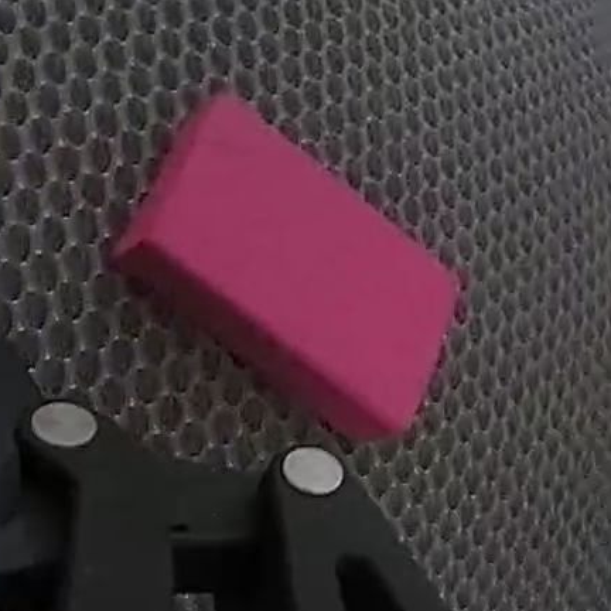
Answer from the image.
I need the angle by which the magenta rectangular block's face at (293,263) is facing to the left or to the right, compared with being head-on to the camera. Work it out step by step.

Normal (right, down, forward): x=0.55, y=-0.21, z=-0.81
Result: 34 degrees right.

